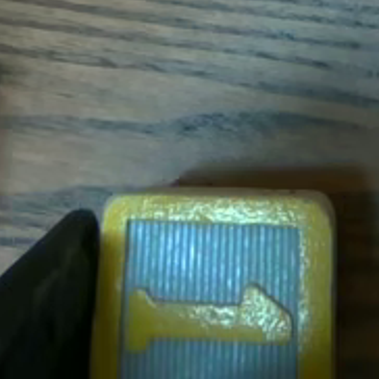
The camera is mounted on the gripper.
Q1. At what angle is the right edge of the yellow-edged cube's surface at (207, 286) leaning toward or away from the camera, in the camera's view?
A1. Toward by 11°

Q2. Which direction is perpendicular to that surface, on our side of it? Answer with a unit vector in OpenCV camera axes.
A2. [-0.22, -0.01, -0.97]

